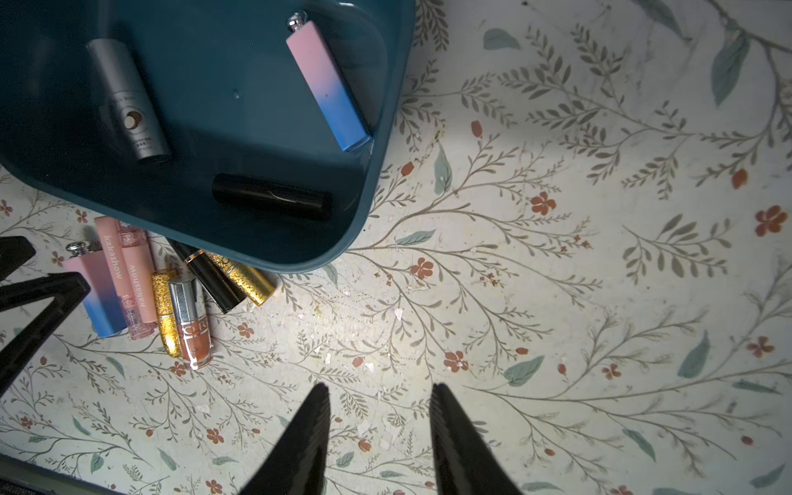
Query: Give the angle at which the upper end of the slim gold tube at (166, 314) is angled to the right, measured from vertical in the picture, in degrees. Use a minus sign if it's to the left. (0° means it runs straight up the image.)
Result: -10
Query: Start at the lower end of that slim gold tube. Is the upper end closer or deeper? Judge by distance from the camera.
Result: Closer
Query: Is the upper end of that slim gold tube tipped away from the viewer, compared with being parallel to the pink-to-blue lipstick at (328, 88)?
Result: No
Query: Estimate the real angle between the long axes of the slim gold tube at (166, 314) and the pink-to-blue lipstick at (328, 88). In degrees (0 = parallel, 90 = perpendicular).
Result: 25 degrees
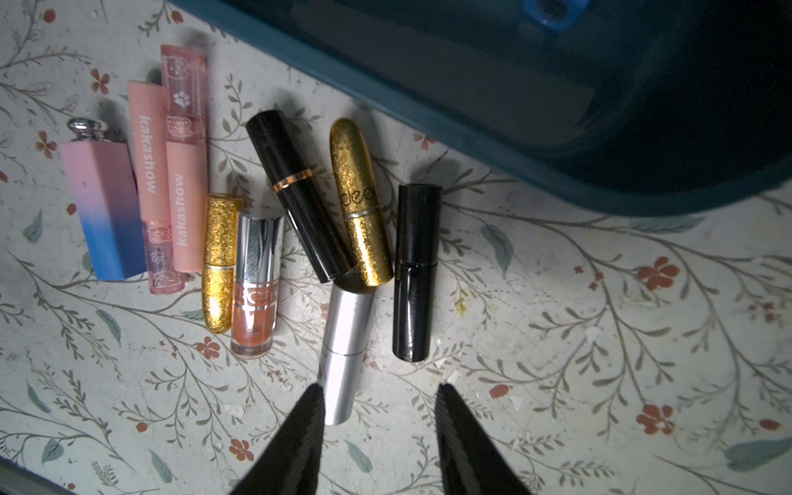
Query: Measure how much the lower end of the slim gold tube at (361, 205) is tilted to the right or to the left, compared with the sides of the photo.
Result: Right by 12 degrees
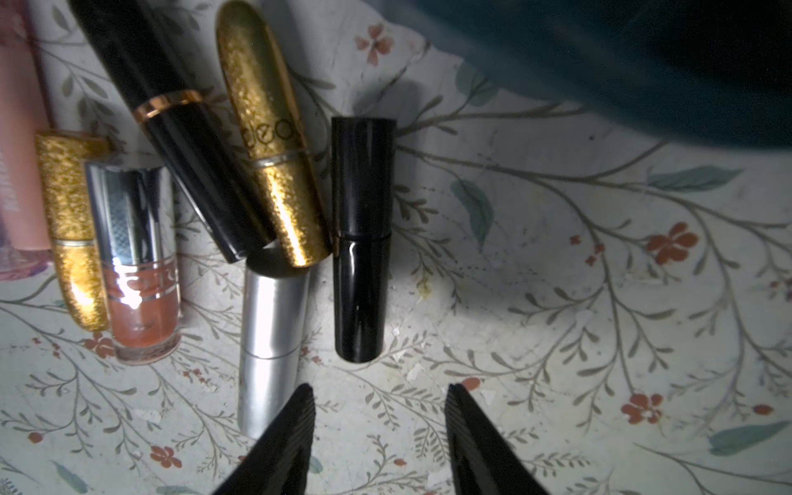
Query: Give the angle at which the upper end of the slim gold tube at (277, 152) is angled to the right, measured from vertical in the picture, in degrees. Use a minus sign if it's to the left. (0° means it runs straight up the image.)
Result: -17
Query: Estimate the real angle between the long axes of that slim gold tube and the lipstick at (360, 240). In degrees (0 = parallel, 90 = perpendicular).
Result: 15 degrees
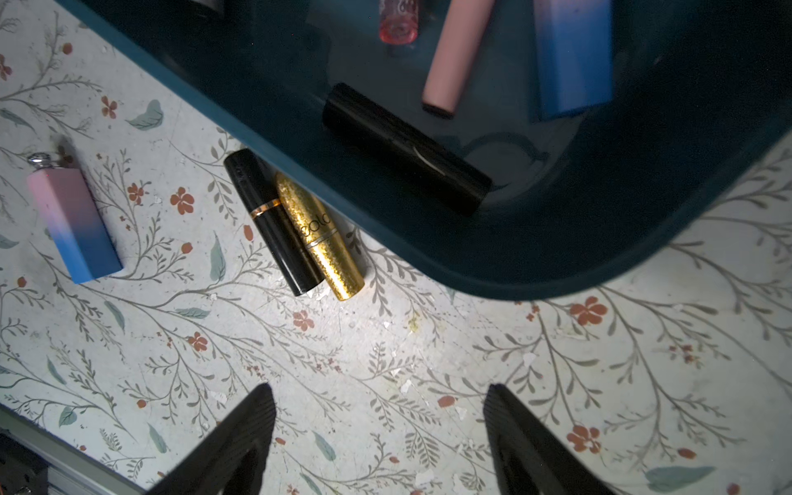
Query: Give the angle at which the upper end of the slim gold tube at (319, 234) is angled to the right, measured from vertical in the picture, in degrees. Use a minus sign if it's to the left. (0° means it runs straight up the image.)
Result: -30
